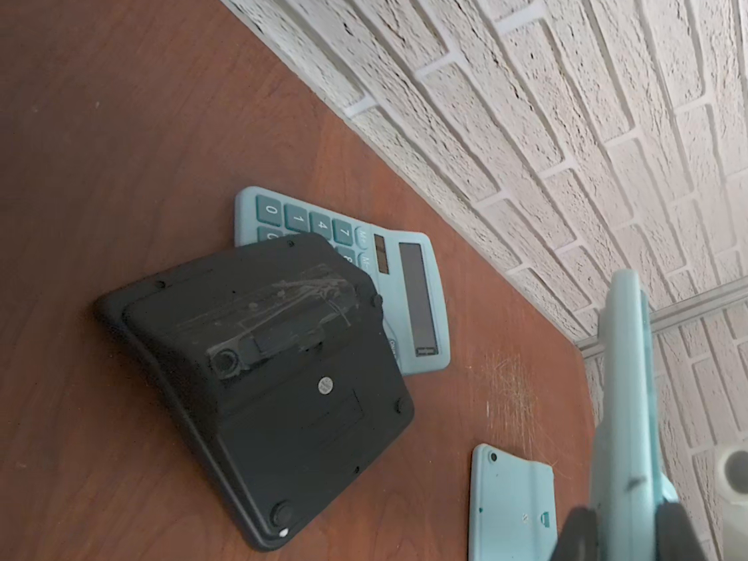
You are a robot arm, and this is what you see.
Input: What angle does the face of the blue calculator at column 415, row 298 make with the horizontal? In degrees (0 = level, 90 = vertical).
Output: 18 deg
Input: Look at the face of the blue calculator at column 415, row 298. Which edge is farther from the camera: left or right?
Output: Right
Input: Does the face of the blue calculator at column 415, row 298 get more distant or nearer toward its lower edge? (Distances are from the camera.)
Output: Nearer
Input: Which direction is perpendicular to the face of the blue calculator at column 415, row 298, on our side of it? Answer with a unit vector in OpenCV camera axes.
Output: (0.49, -0.40, -0.78)
